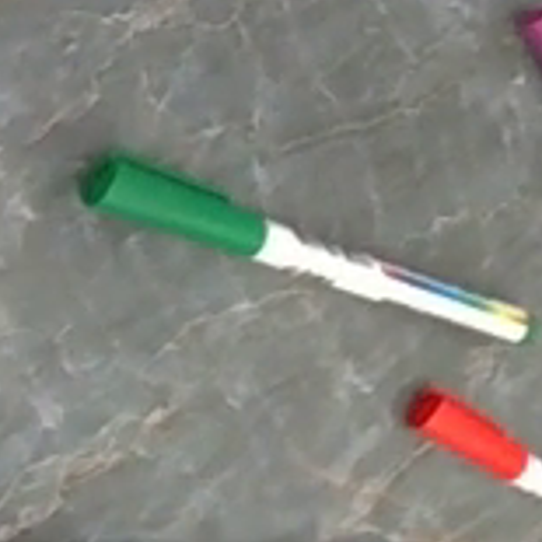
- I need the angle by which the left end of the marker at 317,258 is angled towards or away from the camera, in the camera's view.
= 41° towards.
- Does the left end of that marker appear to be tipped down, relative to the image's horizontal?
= No.
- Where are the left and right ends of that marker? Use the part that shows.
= 85,175 and 528,334
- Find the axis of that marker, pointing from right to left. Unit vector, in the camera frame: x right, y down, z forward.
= [-0.73, -0.25, -0.63]
